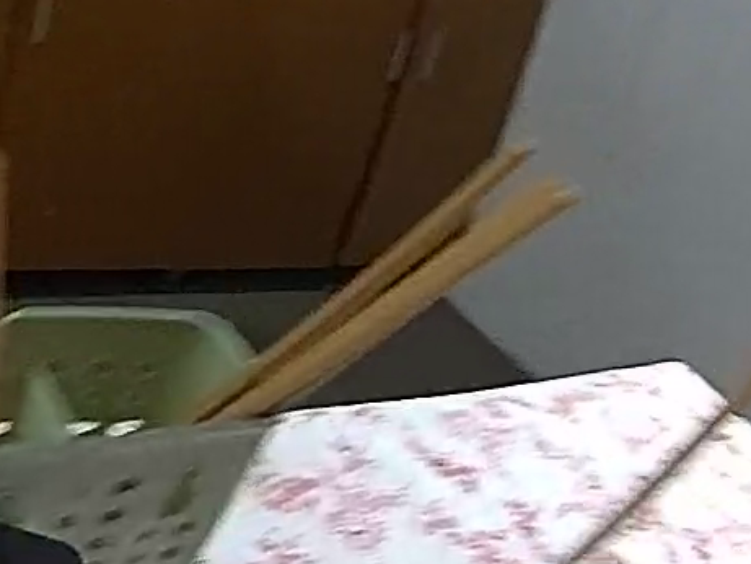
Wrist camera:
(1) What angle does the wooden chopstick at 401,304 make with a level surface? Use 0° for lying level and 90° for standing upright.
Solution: 62 degrees
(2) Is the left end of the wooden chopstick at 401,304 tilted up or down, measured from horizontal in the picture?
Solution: down
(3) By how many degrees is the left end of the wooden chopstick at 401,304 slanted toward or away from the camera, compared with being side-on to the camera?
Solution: away by 21 degrees
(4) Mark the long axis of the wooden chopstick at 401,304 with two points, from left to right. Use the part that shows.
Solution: 227,422 and 567,177
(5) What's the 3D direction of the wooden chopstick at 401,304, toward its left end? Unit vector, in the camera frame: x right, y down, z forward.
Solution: x=-0.76, y=0.54, z=0.36
